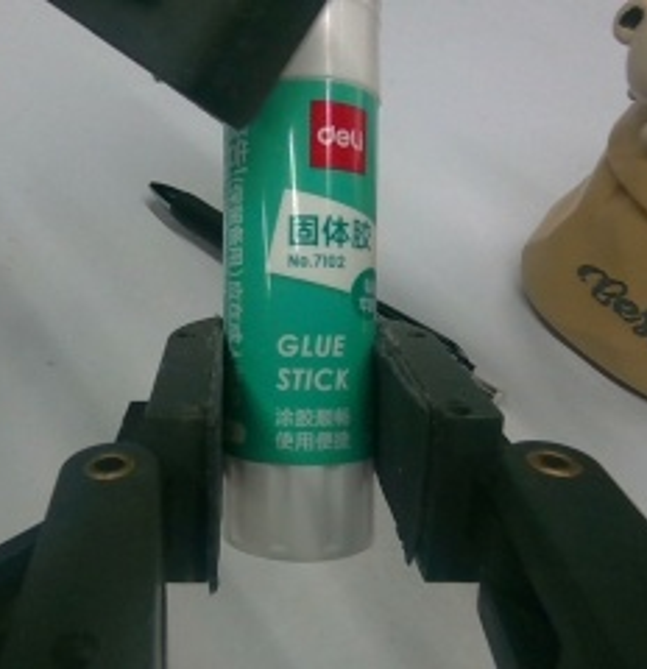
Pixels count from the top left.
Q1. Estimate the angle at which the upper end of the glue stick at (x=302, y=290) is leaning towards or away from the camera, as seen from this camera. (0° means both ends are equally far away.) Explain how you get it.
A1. Ends: upper (x=314, y=1); lower (x=291, y=560)
Axis, lower to upper (right, down, forward): [0.04, -0.99, -0.11]
Result: Towards by 3 deg

